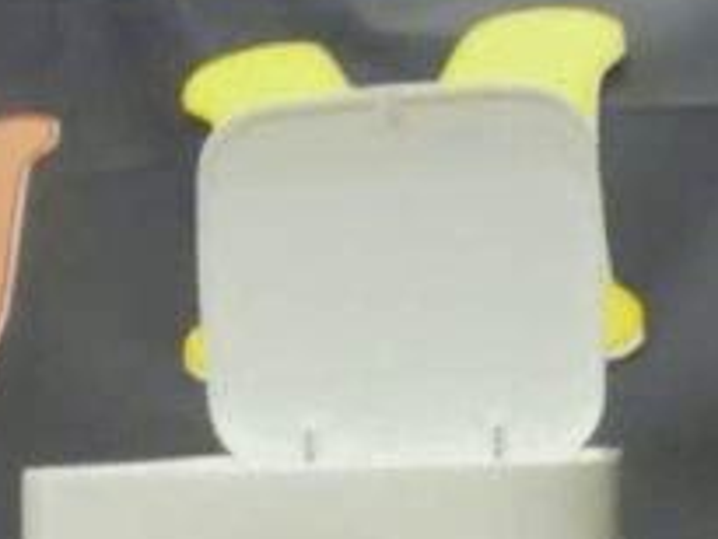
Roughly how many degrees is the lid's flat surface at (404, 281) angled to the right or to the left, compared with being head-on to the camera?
to the left by 13 degrees
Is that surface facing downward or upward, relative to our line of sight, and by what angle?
upward by 4 degrees
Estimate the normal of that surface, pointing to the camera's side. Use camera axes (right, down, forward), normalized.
[-0.26, -0.07, -0.96]
